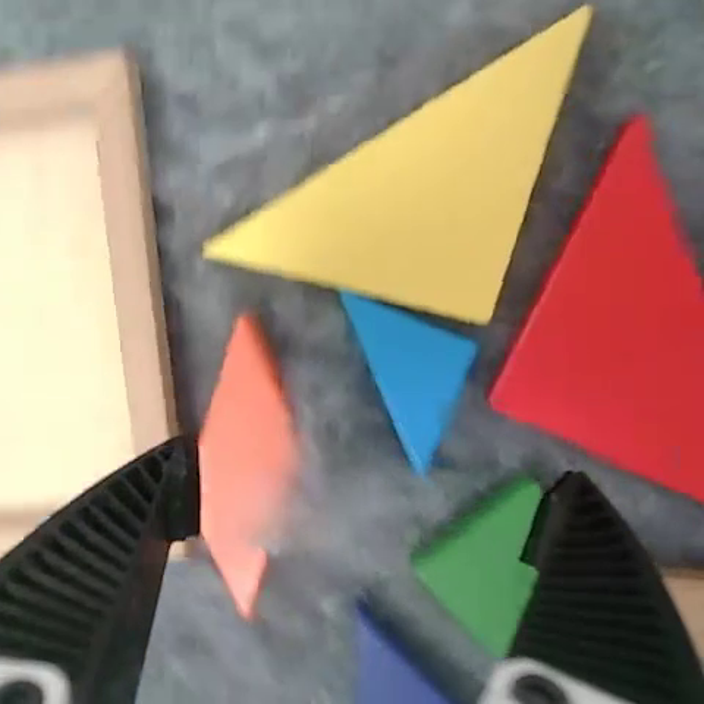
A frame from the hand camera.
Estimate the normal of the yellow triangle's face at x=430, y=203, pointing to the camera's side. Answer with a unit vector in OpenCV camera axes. x=-0.04, y=0.14, z=-0.99
